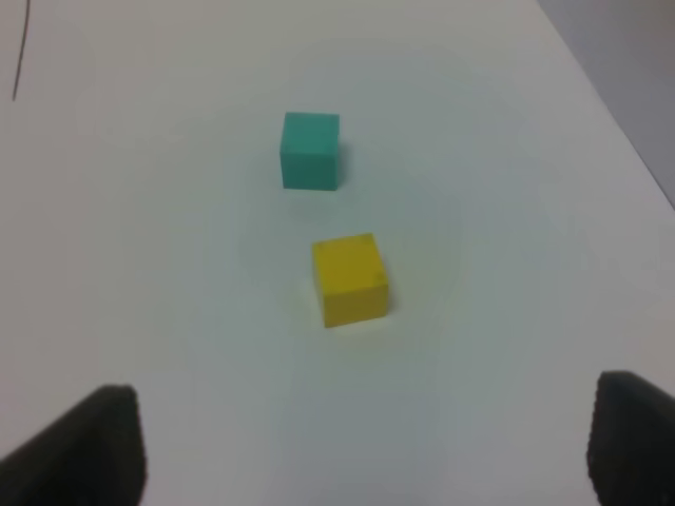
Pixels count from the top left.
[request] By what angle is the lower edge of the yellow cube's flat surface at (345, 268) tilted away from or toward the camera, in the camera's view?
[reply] 36° toward
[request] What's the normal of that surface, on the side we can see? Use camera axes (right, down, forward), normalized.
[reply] x=0.03, y=-0.60, z=-0.80
